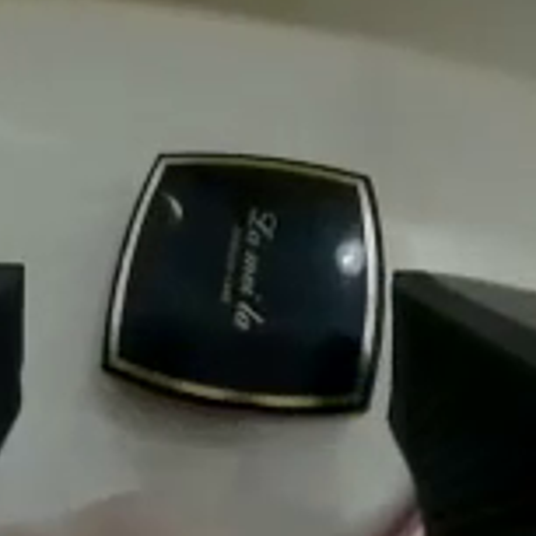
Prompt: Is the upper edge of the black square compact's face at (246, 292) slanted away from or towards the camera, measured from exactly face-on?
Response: away

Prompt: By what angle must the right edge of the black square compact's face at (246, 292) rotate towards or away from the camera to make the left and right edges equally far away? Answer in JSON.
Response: {"turn": "towards", "degrees": 3}

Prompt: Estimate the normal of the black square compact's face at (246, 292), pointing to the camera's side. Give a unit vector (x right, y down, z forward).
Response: [0.09, -0.25, -0.96]

